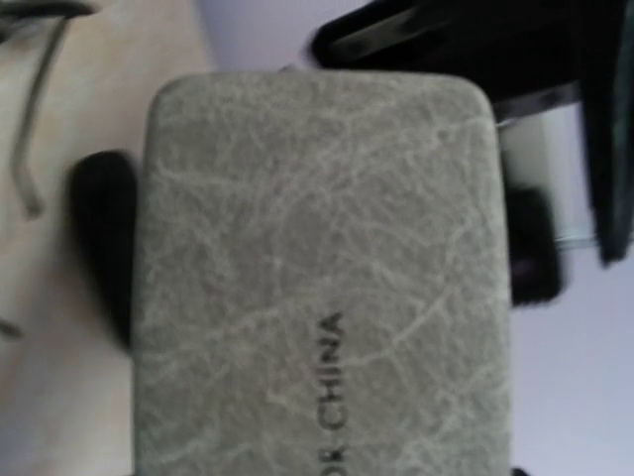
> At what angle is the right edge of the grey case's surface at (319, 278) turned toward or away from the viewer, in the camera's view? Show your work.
Normal (right, down, forward): x=0.02, y=-0.17, z=-0.98
Result: away from the viewer by 2°
